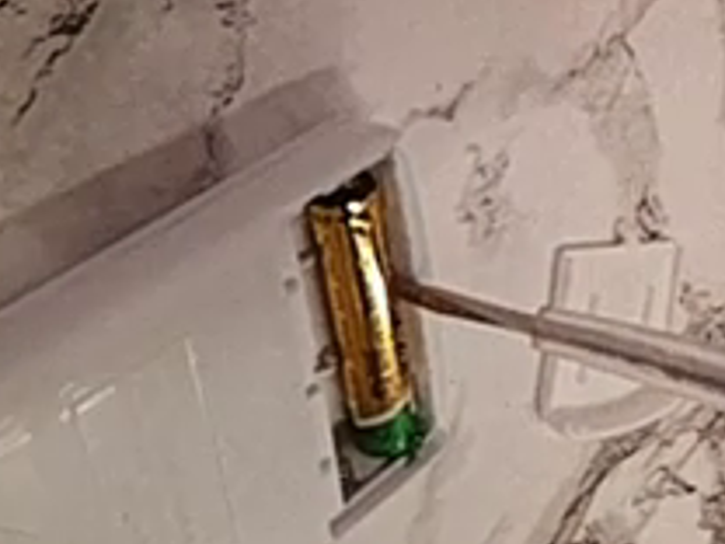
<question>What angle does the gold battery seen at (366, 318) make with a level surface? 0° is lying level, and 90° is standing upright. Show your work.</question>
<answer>Ends: lower (391, 458); upper (336, 179)
Axis, upper to lower (right, down, forward): [0.18, 0.88, 0.44]
Up: [0.73, 0.18, -0.66]
Result: 0 degrees</answer>
